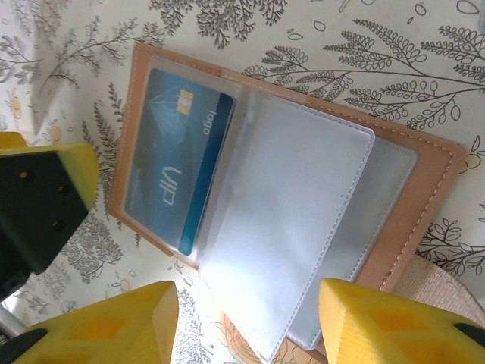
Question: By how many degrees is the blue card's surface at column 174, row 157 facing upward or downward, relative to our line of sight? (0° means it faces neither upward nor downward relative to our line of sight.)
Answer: downward by 3 degrees

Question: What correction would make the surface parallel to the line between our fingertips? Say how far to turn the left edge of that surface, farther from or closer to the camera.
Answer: turn it closer to the camera by 31 degrees

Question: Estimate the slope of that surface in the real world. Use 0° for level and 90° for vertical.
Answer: 3 degrees

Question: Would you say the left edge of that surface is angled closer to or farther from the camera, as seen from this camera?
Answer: farther from the camera

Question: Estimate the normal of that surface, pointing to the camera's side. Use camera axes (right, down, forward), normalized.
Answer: (-0.52, 0.11, -0.84)

